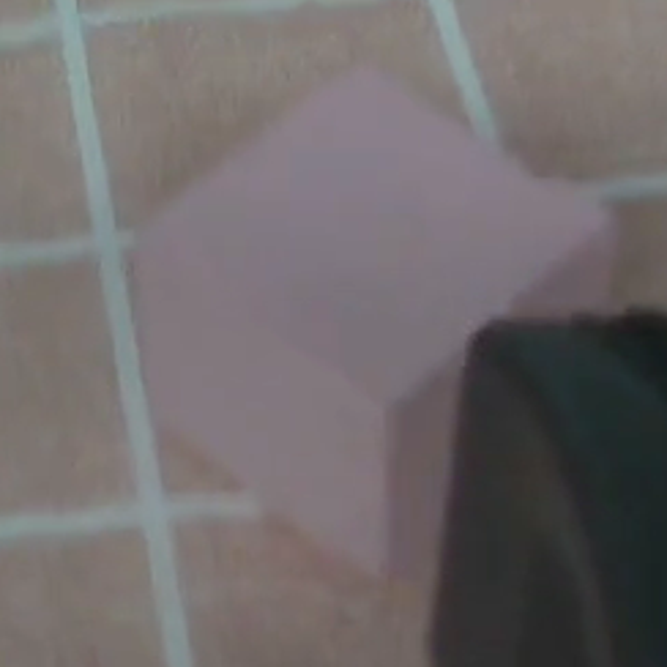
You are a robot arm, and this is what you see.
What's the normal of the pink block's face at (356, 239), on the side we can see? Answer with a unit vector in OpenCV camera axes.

[0.02, -0.62, -0.79]

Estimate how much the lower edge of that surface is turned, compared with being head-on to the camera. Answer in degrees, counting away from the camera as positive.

-40

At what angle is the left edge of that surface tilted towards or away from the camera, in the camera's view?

towards the camera by 2 degrees

